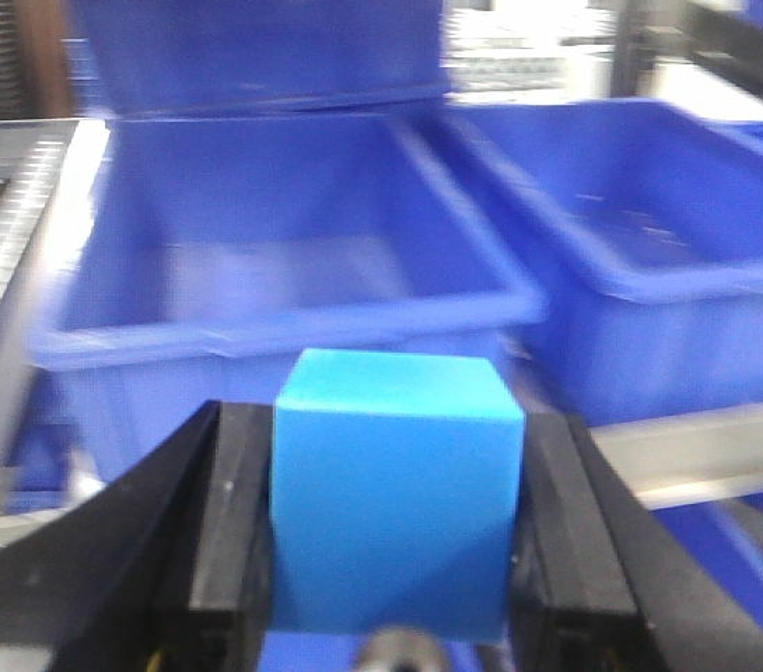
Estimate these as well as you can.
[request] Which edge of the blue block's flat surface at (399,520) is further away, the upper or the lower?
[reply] The lower edge
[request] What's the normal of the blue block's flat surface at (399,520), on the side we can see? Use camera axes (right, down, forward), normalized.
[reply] [-0.01, 0.37, -0.93]
